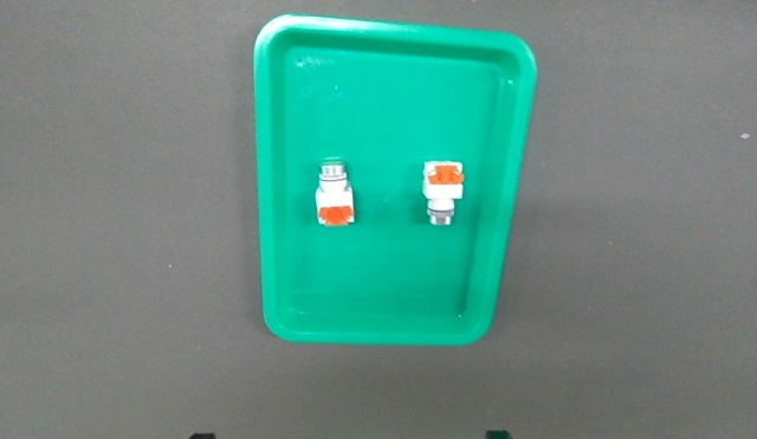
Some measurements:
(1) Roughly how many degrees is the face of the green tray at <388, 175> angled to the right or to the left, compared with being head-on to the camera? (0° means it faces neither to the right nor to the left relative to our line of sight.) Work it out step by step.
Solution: Normal (right, down, forward): [0.07, 0.26, -0.96]
Result: Right by 5 degrees.
